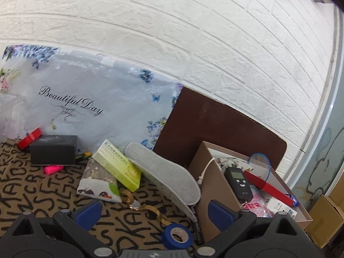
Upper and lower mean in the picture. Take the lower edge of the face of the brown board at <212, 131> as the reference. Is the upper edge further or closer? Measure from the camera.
closer

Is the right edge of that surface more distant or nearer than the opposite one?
more distant

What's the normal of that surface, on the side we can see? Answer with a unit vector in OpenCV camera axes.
[0.23, 0.31, -0.92]

